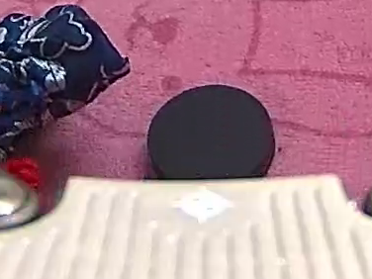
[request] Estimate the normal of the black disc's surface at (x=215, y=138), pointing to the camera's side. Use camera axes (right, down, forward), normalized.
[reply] (-0.15, -0.55, -0.82)
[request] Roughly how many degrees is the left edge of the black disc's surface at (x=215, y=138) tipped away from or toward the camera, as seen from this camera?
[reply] 9° away from the camera
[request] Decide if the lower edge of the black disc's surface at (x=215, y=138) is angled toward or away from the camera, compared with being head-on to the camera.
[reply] Toward the camera
